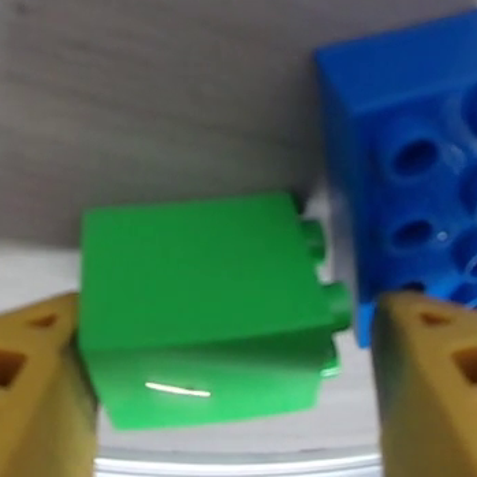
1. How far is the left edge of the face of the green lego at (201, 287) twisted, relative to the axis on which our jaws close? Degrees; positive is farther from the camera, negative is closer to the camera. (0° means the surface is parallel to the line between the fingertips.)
4
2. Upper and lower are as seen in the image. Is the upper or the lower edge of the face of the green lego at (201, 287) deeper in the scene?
upper
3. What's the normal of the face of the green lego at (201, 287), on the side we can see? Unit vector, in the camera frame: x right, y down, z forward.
(-0.04, -0.72, -0.69)
